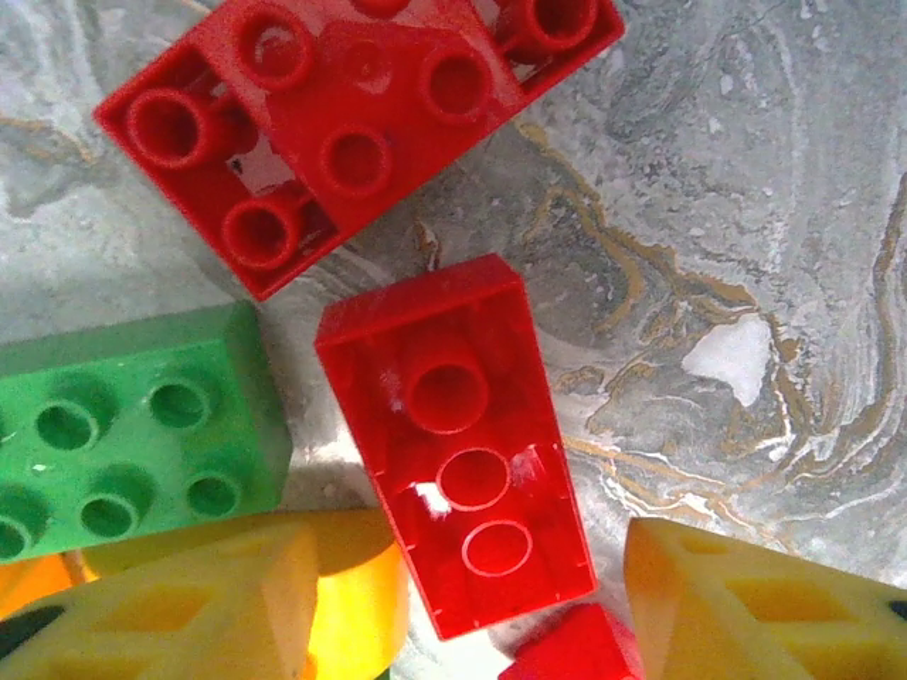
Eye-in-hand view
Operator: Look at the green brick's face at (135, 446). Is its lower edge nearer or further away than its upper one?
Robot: further away
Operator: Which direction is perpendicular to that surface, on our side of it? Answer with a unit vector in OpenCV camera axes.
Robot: x=0.13, y=0.30, z=-0.94
